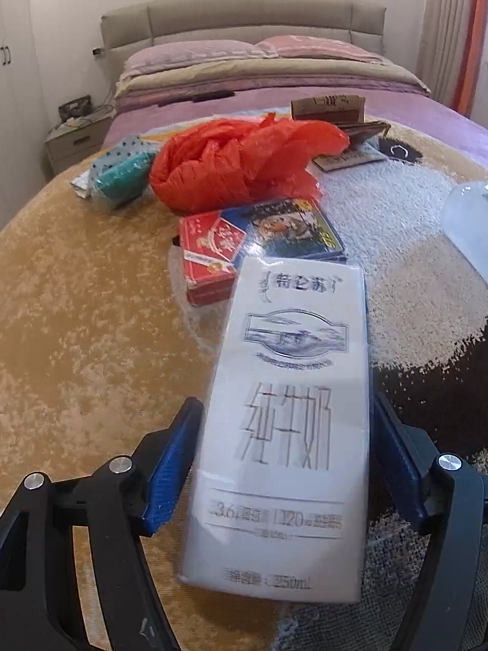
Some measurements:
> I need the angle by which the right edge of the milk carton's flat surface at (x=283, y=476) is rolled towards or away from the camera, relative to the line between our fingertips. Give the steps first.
Normal (right, down, forward): [-0.09, -0.60, -0.79]
Line between the fingertips: [0.99, 0.01, -0.12]
Result: 0°.
